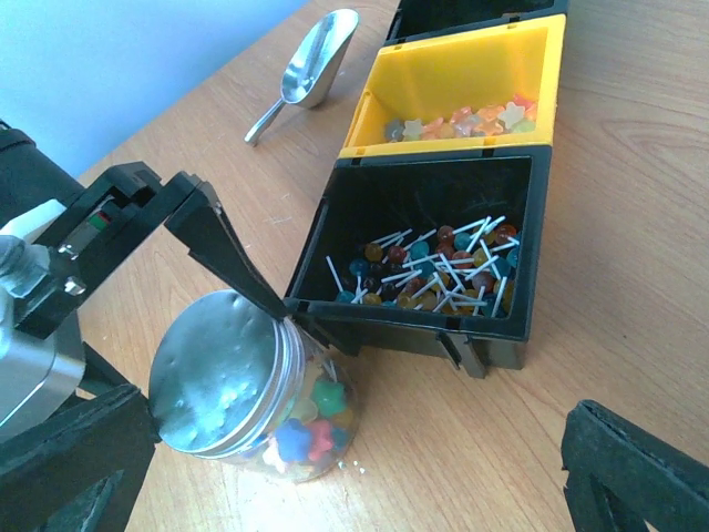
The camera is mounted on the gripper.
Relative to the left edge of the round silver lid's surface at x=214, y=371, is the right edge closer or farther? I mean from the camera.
closer

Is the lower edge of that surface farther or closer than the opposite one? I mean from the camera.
closer

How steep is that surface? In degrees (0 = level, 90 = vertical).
5°

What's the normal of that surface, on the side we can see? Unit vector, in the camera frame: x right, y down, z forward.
(-0.40, -0.43, -0.81)

